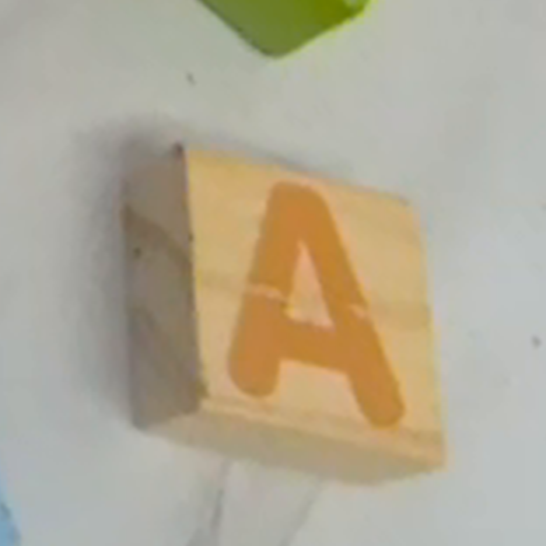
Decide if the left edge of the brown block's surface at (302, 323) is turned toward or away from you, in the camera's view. toward
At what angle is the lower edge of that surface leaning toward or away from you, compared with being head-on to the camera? 16° toward
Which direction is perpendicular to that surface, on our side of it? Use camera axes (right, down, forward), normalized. [0.53, -0.24, -0.82]
